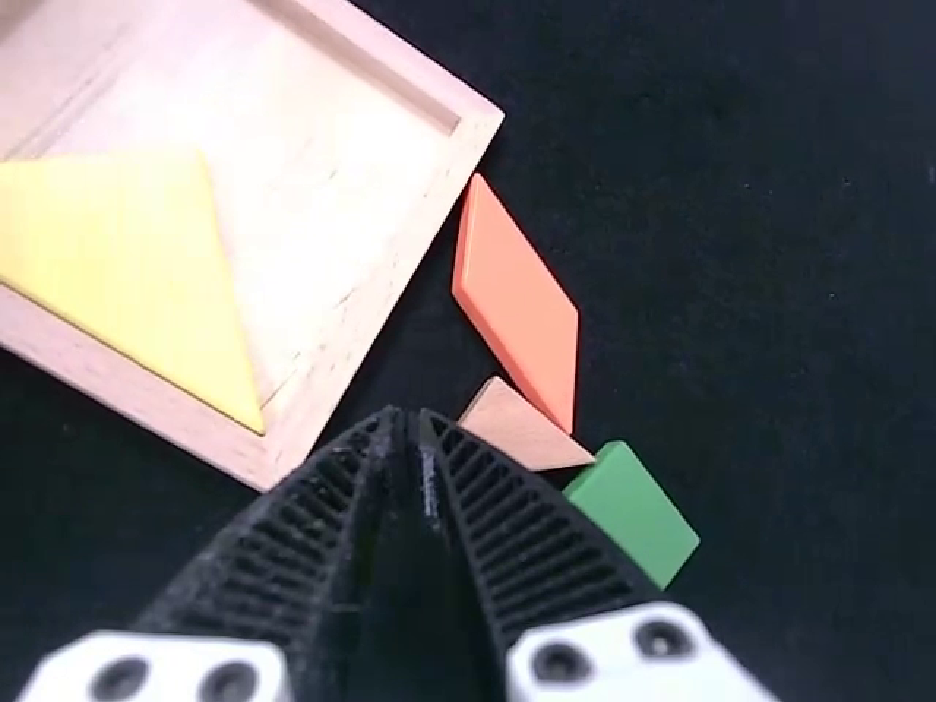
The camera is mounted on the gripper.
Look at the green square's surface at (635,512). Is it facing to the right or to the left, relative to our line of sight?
Right

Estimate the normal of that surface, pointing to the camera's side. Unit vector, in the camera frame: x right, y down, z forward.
(0.36, -0.23, -0.90)

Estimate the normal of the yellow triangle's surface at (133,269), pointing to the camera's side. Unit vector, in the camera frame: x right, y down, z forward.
(0.36, -0.25, -0.90)

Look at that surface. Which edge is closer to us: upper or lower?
Lower

